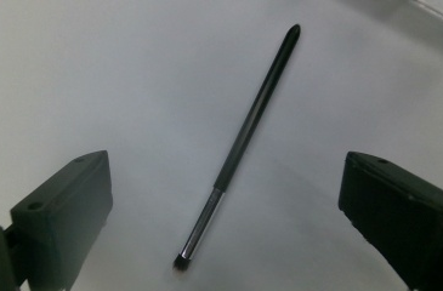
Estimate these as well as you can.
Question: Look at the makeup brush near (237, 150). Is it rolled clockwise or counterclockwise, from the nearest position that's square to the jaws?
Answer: CW.

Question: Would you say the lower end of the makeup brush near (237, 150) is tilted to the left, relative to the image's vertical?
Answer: Yes.

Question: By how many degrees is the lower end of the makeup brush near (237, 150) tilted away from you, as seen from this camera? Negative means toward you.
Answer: -5

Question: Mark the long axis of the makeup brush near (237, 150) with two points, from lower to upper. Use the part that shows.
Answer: (178, 270) and (298, 24)

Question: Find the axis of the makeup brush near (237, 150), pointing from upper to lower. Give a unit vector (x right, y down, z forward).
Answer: [-0.44, 0.90, -0.06]

